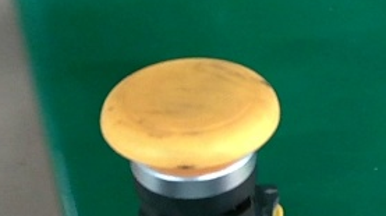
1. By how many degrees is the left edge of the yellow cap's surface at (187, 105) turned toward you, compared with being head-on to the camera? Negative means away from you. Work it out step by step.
Normal (right, down, forward): [-0.05, -0.74, -0.67]
Result: -5
